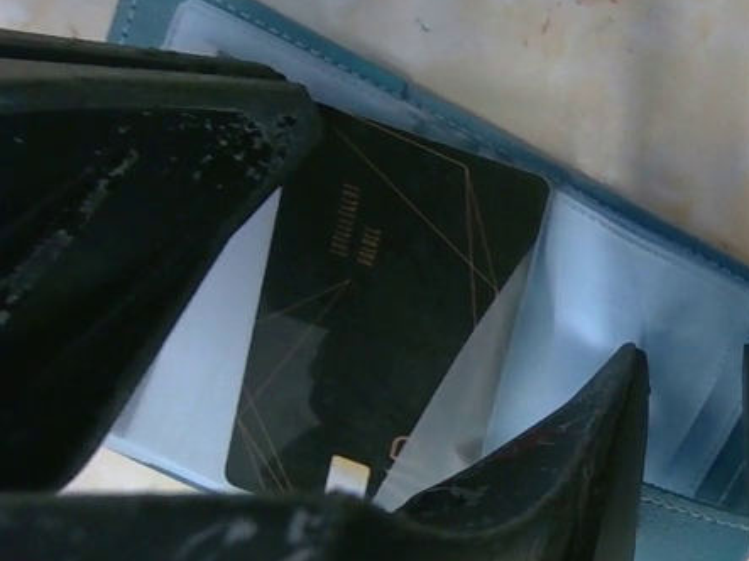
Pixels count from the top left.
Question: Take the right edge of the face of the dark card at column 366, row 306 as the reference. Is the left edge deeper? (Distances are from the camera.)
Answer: Yep.

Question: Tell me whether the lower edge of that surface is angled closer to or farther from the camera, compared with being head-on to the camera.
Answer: Farther.

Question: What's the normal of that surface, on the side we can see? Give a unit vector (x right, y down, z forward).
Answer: x=-0.48, y=0.23, z=-0.85

